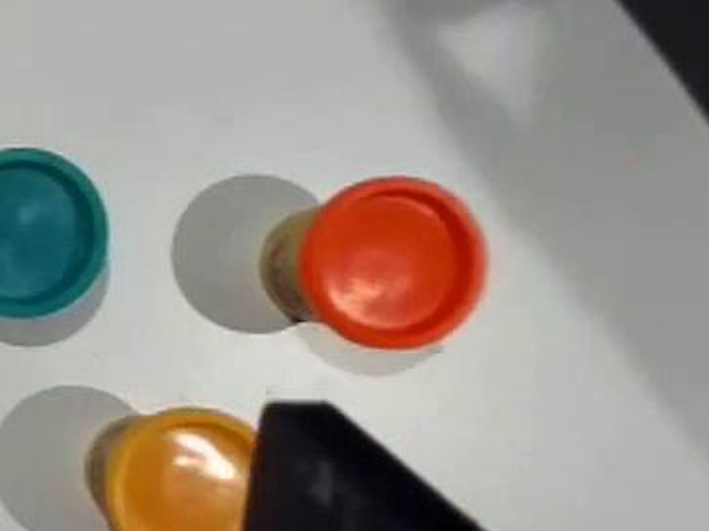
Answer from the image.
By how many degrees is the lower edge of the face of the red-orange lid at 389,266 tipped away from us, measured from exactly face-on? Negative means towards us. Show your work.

Normal (right, down, forward): (0.33, -0.09, -0.94)
Result: -6

